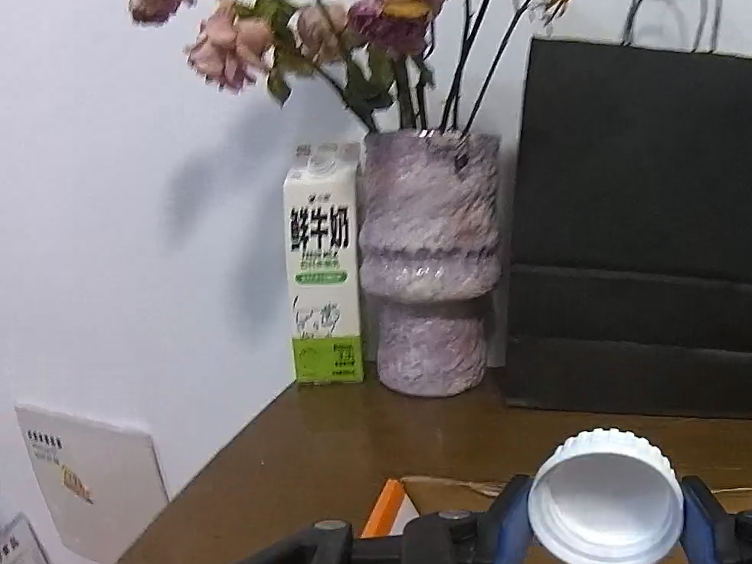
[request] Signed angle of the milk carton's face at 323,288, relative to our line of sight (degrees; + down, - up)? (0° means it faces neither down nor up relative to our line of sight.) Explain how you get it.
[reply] Normal (right, down, forward): x=-0.11, y=0.19, z=-0.97
Result: 12
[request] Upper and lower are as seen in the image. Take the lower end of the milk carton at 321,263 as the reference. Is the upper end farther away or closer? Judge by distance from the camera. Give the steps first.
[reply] Ends: upper 319,143; lower 332,383
Axis, lower to upper (right, down, forward): x=-0.06, y=-0.98, z=-0.18
Result: closer
